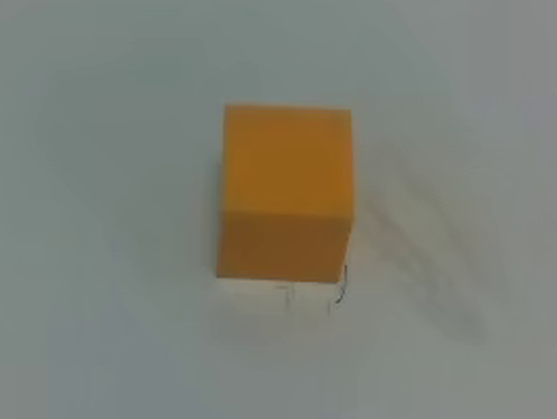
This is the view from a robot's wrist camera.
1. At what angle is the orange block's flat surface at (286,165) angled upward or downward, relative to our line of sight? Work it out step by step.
Normal (right, down, forward): (0.08, -0.53, -0.85)
Result: Up by 34°
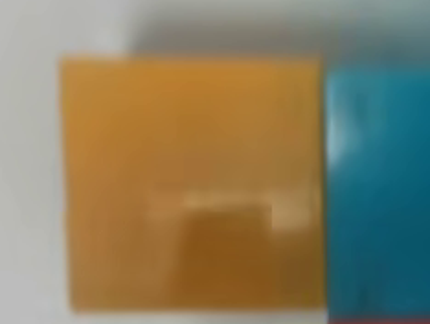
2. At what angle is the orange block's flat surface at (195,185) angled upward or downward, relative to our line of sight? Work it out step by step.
Normal (right, down, forward): (-0.16, 0.09, -0.98)
Result: Down by 6°
